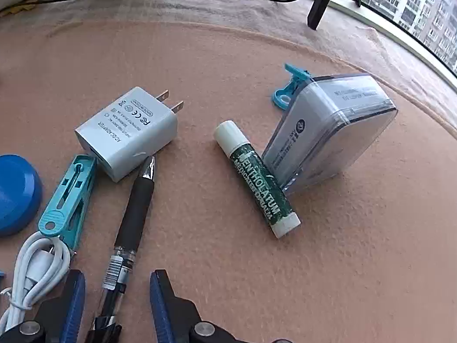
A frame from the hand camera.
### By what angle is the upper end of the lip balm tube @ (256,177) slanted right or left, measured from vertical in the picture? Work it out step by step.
Ends: upper (221,123); lower (287,233)
Result: 31° left

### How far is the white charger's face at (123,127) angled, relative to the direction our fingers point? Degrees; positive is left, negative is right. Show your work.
Normal (right, down, forward): (0.23, -0.47, -0.85)
Fingers: (-0.40, -0.13, 0.91)
Result: 11

